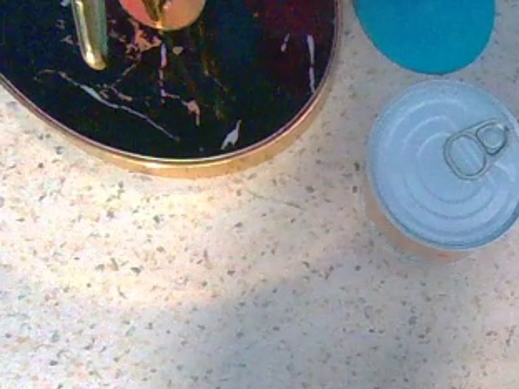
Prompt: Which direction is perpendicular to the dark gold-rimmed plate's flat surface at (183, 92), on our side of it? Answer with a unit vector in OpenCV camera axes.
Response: (-0.05, -0.21, -0.98)

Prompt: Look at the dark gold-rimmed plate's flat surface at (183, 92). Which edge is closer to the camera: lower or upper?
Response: the lower edge

